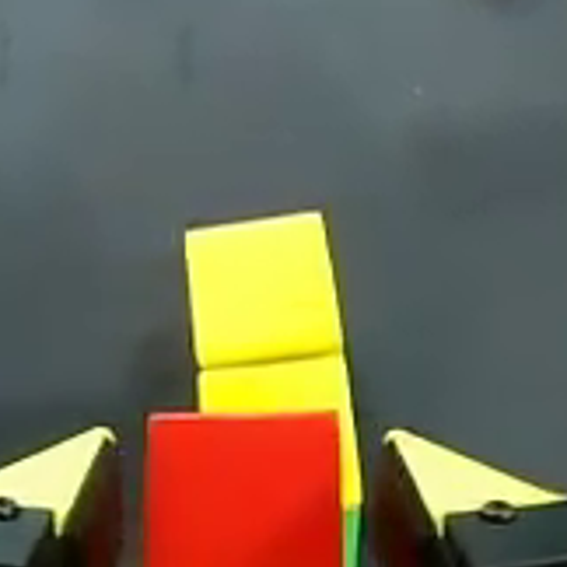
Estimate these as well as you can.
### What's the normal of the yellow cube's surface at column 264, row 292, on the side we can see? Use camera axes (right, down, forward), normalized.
(-0.04, -0.35, -0.94)

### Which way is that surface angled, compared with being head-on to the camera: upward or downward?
Upward

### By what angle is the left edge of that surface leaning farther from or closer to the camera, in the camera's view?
Farther from the camera by 4°

